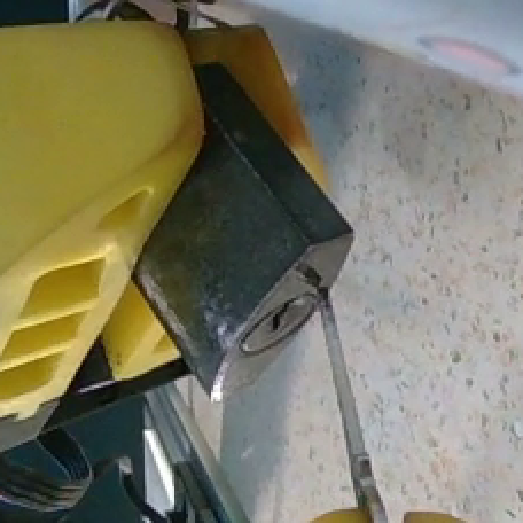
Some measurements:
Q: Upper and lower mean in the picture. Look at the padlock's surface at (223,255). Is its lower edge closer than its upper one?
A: No.
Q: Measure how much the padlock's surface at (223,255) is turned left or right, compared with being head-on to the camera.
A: Left by 46 deg.
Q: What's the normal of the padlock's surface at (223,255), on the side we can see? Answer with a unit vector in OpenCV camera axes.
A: (-0.68, 0.23, -0.70)
